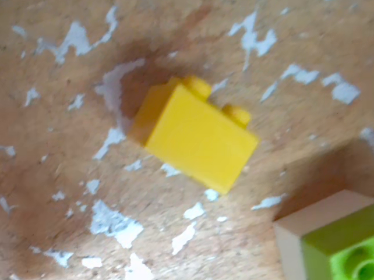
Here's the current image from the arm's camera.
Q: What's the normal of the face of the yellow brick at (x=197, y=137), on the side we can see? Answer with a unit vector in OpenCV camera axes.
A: [0.36, 0.07, -0.93]
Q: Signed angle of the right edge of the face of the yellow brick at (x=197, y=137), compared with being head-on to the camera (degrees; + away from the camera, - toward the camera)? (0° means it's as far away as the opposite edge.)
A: 22
